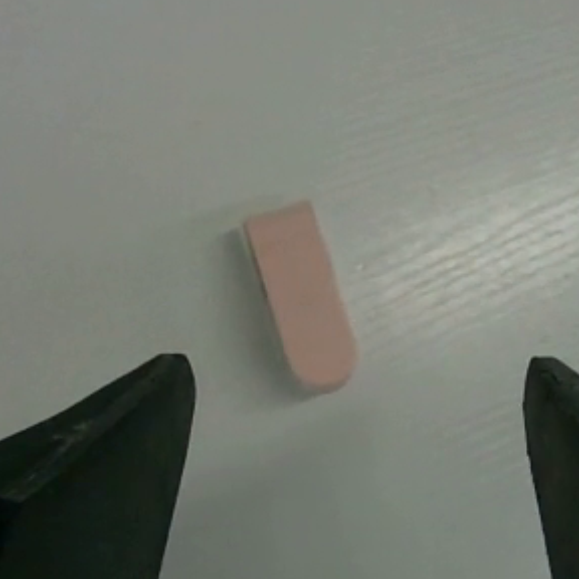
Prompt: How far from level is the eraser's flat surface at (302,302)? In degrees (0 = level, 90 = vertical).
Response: 13°

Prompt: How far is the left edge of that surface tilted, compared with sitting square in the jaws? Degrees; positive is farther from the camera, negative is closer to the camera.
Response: -11

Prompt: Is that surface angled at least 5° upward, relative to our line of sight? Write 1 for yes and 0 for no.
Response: 1

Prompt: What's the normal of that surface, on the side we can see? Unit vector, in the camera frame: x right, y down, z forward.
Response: (0.06, -0.30, -0.95)

